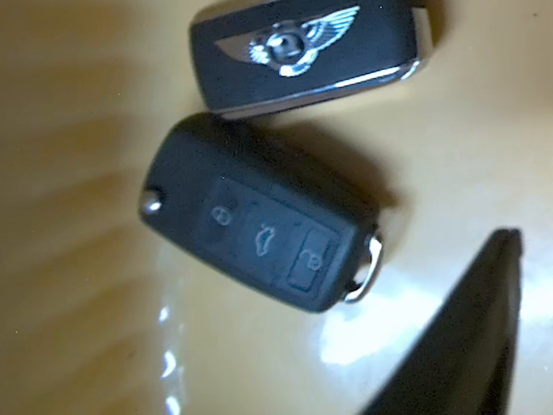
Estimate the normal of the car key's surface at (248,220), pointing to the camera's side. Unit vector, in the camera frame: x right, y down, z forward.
[-0.55, 0.33, -0.77]
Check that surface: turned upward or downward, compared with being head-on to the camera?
down
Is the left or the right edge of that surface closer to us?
right
